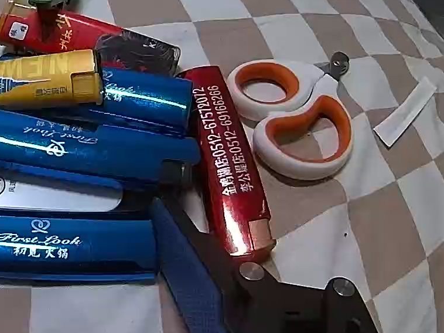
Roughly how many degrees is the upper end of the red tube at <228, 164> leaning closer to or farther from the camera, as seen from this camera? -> farther by 31°
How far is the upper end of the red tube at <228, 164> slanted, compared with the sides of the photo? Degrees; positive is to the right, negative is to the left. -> -12
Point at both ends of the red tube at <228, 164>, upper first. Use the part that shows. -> <201, 65> and <245, 265>
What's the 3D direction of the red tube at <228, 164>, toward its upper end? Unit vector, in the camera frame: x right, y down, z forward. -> x=-0.20, y=-0.86, z=0.48
